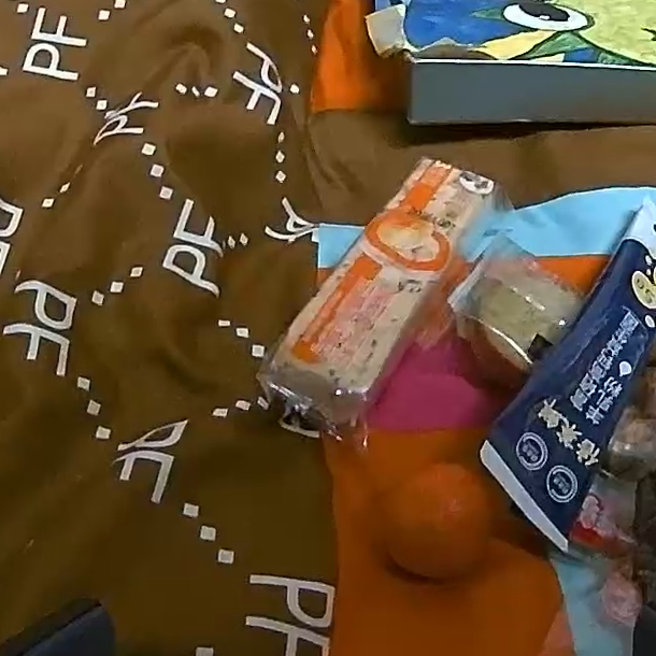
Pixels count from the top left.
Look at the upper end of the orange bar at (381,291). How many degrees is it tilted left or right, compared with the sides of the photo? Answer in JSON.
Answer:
{"direction": "right", "degrees": 35}
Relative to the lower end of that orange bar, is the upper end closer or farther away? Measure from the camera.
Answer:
Farther away
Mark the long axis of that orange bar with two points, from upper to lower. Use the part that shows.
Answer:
(471,166) and (293,418)
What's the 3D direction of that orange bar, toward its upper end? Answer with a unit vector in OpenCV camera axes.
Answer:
[0.49, -0.67, 0.56]
